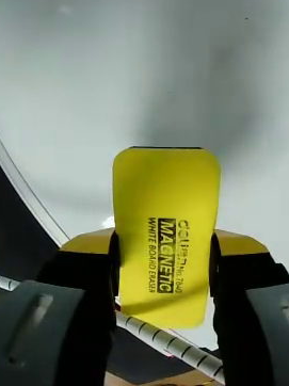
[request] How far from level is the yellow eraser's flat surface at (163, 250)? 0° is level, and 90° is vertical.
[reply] 3°
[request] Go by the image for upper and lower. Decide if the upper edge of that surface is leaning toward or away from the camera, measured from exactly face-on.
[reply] Toward
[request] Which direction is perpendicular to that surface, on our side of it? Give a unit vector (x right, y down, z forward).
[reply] [-0.11, 0.21, -0.97]
